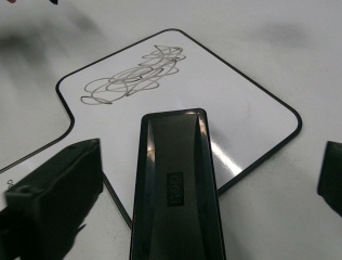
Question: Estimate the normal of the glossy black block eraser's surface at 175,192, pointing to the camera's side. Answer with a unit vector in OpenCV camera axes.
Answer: [-0.17, -0.60, -0.79]

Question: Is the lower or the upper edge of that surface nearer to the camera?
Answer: The lower edge

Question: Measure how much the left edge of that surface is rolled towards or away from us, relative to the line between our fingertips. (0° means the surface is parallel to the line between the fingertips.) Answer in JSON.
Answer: {"direction": "away", "degrees": 7}

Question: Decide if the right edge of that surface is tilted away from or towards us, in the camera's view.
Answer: Towards

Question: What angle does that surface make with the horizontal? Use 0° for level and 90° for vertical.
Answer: 1°

